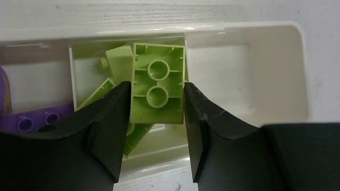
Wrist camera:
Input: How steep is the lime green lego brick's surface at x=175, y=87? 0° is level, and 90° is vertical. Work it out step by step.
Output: Normal (right, down, forward): (0.11, 0.01, -0.99)
Up: (0.34, 0.09, -0.94)
Result: 14°
